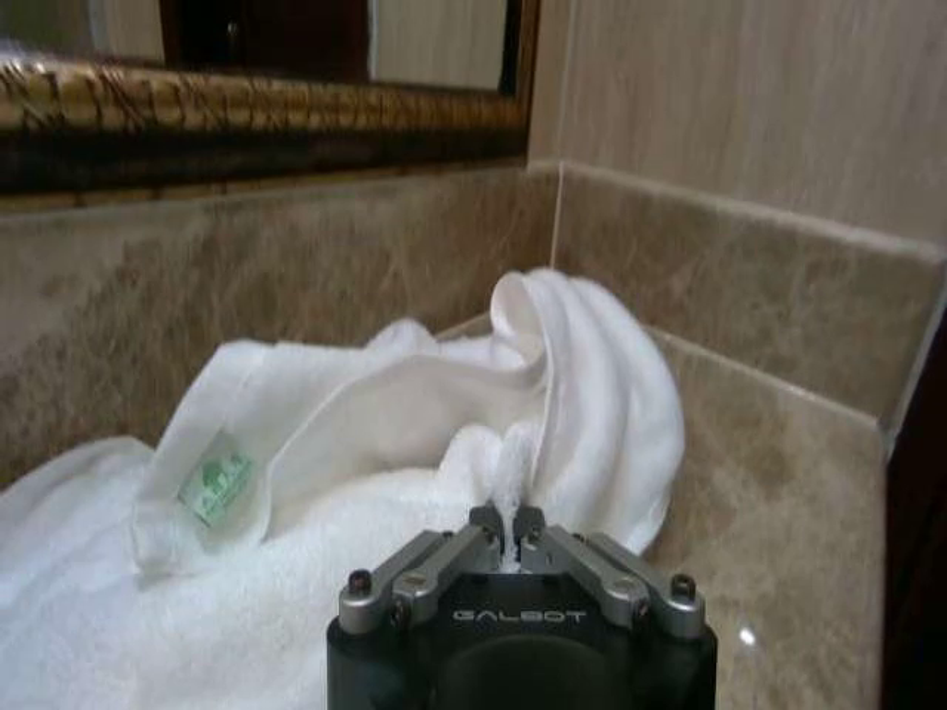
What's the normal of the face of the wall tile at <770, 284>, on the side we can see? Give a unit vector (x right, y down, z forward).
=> (-0.63, 0.18, -0.76)
